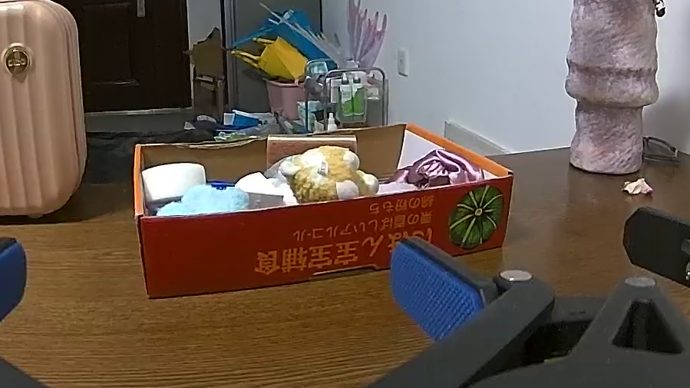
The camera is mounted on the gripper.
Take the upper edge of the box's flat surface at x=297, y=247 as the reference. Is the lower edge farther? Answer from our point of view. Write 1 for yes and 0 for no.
1
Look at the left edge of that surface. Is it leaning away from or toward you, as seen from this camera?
toward
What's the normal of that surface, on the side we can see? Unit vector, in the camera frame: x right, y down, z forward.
[0.34, 0.38, -0.86]
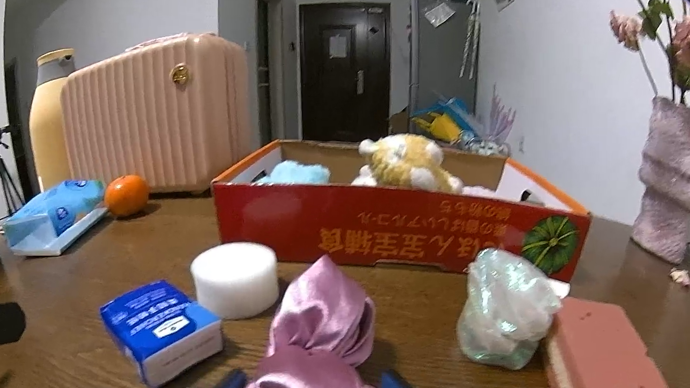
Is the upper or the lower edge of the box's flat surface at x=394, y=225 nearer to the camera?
upper
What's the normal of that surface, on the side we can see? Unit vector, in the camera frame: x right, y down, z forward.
[-0.06, 0.34, -0.94]
